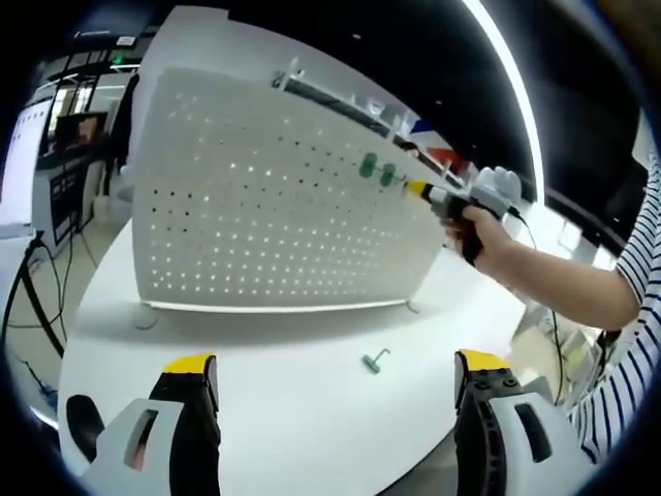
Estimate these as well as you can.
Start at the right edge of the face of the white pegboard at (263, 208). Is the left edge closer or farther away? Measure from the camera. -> closer
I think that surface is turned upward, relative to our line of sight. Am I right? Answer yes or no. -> no
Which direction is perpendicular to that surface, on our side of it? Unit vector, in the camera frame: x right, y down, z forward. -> x=0.44, y=0.48, z=-0.75
